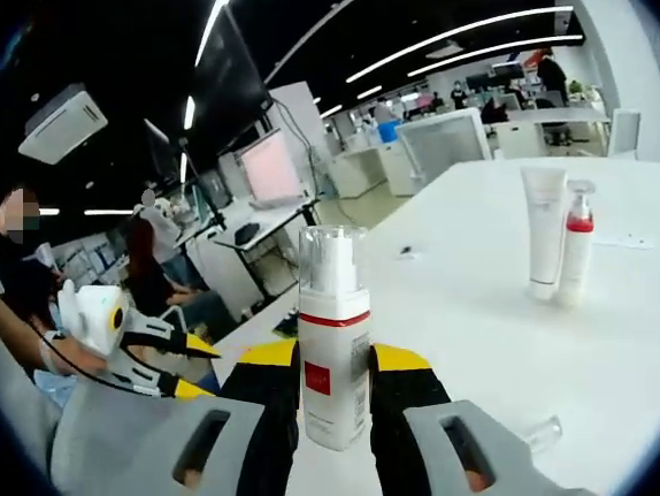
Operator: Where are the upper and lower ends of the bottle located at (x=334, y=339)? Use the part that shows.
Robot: (x=328, y=225) and (x=340, y=450)
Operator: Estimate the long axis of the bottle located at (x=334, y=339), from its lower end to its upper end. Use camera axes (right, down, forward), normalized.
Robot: [-0.05, -1.00, 0.00]
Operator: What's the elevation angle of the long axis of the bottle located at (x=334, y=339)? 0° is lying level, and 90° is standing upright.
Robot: 59 degrees.
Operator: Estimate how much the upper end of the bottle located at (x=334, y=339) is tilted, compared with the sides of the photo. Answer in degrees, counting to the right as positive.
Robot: -3
